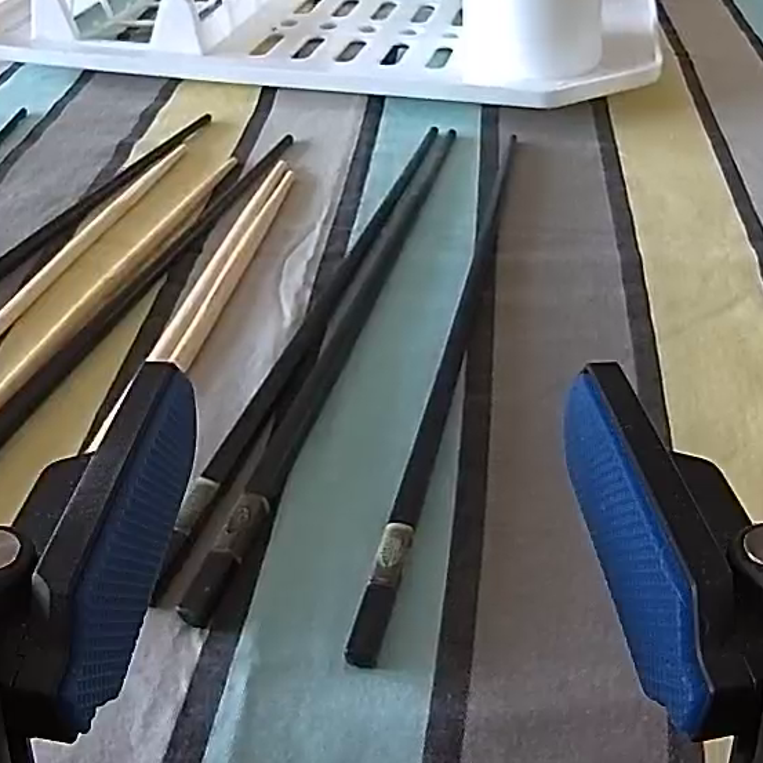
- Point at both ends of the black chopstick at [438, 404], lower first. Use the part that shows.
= [354, 666] and [514, 137]
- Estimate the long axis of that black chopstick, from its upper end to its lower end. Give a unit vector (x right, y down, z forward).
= [-0.26, 0.68, -0.68]
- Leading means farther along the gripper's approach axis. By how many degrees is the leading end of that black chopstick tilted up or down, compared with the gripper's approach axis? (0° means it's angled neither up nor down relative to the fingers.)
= 16 degrees up
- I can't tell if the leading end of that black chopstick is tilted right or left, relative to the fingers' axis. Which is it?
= Right
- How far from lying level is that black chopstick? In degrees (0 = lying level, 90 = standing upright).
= 1 degree
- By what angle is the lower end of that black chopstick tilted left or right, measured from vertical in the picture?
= 17 degrees left
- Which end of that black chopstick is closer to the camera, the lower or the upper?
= Lower
